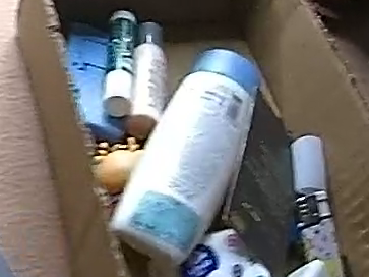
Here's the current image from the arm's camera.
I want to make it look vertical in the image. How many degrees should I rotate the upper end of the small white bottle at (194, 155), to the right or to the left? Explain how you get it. Ends: upper (236, 53); lower (144, 254)
Result: turn it left by 25°
